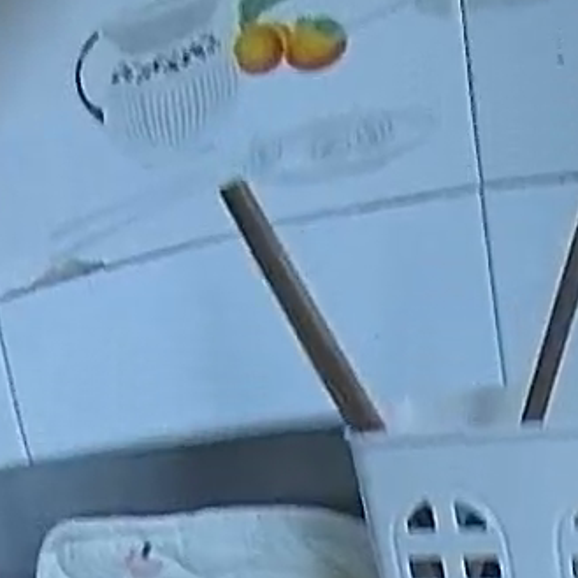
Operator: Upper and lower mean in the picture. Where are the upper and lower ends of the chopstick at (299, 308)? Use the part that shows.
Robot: (229, 182) and (372, 435)
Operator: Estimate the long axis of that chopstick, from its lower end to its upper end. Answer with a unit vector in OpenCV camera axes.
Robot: (-0.50, -0.86, -0.08)
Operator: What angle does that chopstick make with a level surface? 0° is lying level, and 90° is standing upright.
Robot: 71 deg
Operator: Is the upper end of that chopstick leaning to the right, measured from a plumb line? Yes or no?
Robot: no
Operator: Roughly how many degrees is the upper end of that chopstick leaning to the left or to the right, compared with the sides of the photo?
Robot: 29 deg left
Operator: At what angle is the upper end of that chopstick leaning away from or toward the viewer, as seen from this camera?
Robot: 6 deg toward
